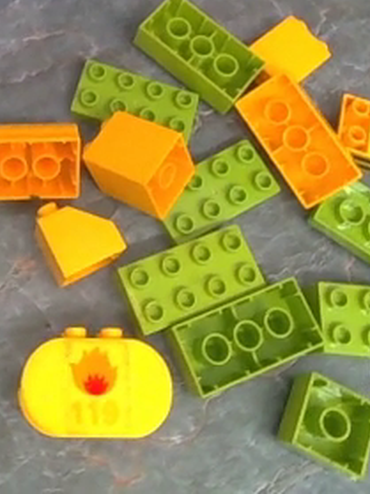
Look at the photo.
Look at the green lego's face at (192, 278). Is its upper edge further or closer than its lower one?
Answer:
Further.
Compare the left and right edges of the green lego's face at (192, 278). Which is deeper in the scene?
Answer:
Right.
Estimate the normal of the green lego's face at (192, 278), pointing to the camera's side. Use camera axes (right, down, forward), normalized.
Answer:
x=0.24, y=-0.23, z=-0.94
